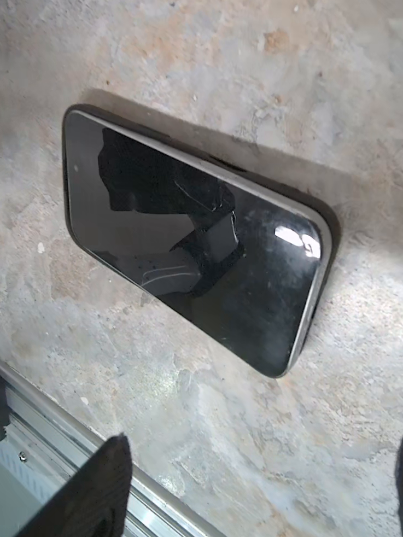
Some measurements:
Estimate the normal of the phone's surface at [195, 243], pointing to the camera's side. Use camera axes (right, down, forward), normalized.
(-0.62, 0.32, -0.72)
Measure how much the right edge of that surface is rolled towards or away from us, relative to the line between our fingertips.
Towards by 31 deg.
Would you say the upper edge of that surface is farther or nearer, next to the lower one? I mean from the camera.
Nearer.
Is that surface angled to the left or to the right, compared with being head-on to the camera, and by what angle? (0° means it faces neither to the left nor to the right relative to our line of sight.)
Left by 41 deg.
